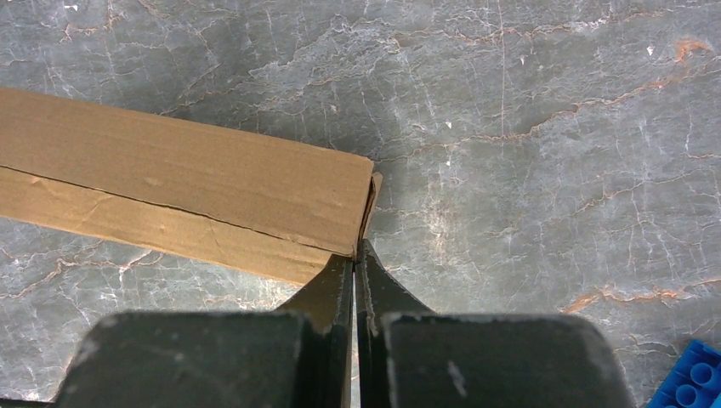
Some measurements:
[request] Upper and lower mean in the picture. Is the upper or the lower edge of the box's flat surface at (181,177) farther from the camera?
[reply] Upper.
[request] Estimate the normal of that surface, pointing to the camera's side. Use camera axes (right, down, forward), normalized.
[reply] x=-0.02, y=-0.35, z=-0.94
